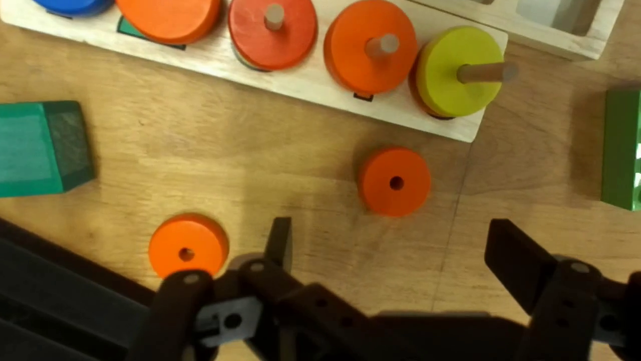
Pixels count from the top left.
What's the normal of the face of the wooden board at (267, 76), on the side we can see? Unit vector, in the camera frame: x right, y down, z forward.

(0.09, 0.27, -0.96)

